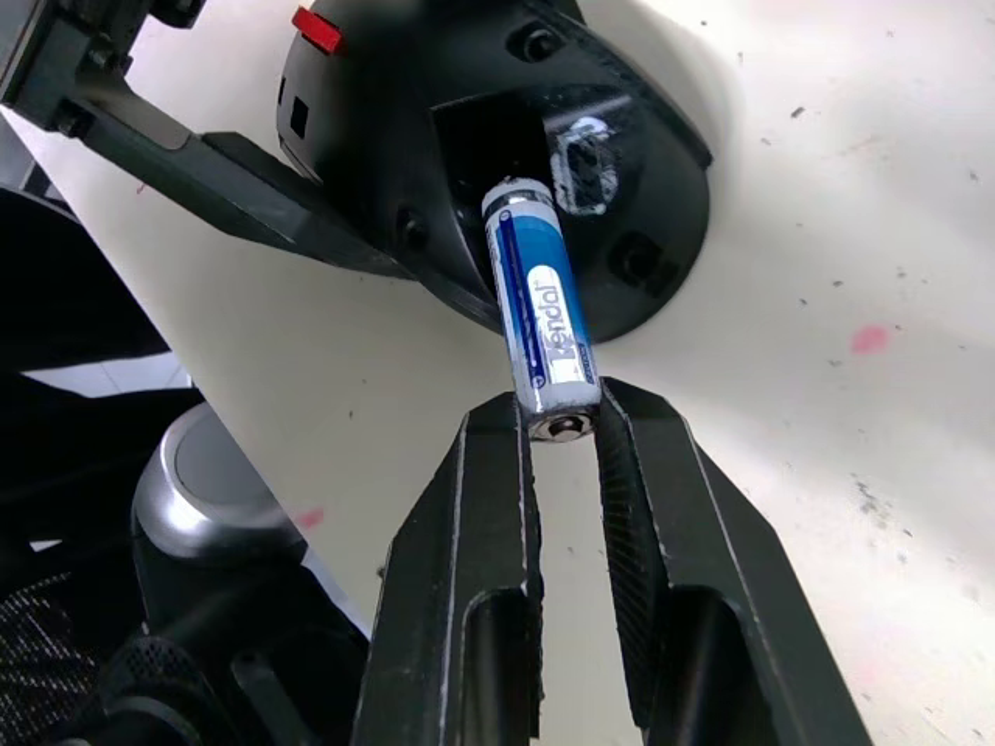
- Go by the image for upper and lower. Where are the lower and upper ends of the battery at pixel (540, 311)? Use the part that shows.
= (568, 440) and (512, 178)
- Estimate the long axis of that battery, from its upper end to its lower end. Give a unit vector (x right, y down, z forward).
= (0.14, 0.86, -0.49)
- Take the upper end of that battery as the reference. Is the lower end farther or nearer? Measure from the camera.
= Nearer.
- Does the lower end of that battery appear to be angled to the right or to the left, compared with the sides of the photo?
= Right.
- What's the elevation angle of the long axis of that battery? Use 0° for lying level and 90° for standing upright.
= 23 degrees.
